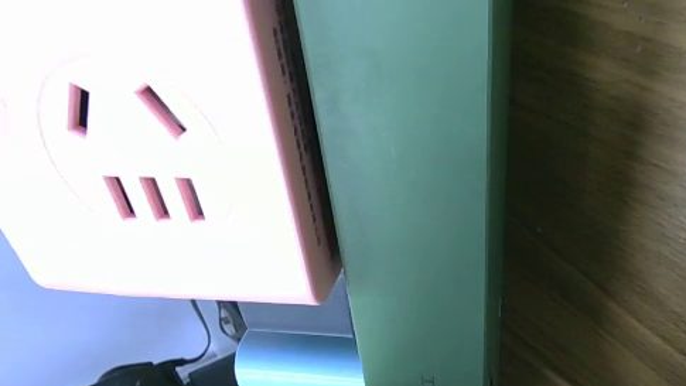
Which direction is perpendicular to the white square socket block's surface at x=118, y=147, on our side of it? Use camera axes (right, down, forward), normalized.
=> x=-0.27, y=0.47, z=-0.84
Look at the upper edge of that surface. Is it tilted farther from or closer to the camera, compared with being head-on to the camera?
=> Closer to the camera.
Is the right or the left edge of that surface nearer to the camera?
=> The right edge.
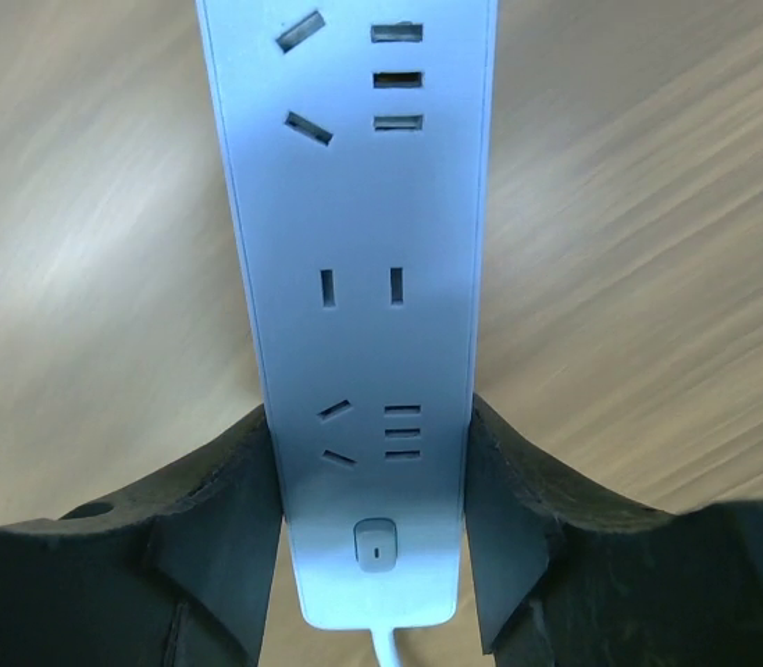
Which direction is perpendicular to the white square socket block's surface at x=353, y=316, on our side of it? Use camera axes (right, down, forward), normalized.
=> x=0.00, y=0.50, z=-0.87
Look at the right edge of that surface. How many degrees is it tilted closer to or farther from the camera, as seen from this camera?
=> 3° closer to the camera.
